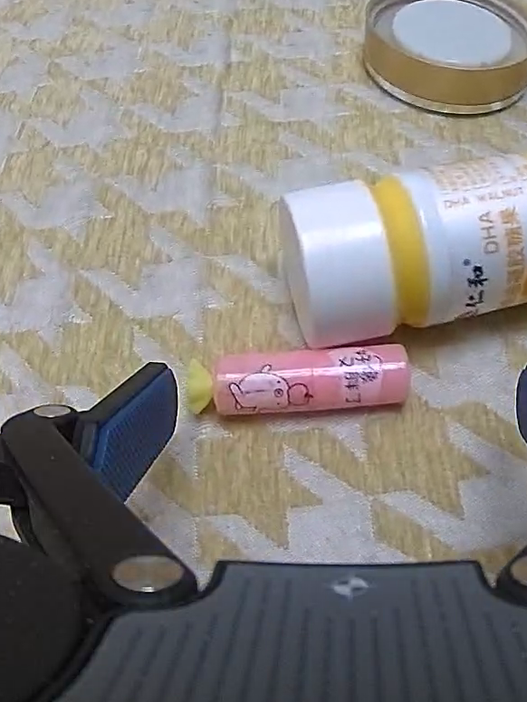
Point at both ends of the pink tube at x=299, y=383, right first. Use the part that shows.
x=411, y=375 and x=186, y=388

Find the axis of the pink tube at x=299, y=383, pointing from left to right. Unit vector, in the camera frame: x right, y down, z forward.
[0.99, -0.06, -0.09]

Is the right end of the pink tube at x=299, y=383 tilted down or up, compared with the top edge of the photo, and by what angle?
3 degrees up

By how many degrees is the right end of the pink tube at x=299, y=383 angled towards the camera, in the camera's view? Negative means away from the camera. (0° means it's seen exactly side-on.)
3

